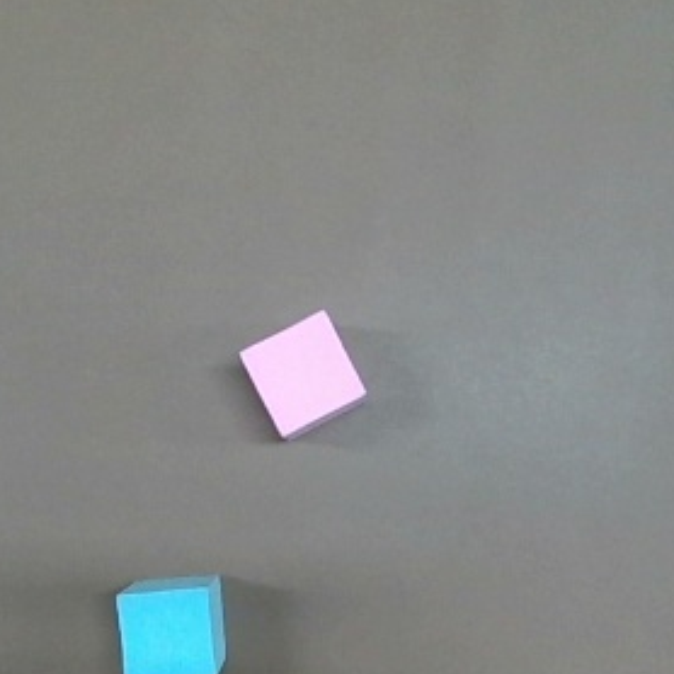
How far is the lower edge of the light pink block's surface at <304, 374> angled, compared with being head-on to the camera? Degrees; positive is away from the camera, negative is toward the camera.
-4
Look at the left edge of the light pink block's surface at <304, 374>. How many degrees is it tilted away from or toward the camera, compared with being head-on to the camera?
4 deg away
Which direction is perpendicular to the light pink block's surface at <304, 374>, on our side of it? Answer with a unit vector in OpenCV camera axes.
x=-0.03, y=-0.12, z=-0.99
